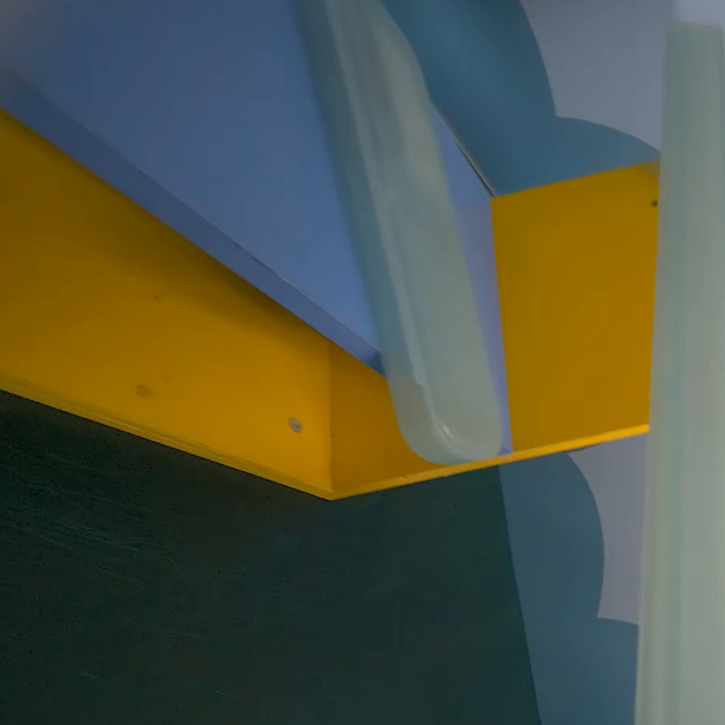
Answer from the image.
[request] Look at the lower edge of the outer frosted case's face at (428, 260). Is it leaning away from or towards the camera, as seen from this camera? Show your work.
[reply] Normal (right, down, forward): [0.79, -0.24, -0.57]
Result: towards the camera
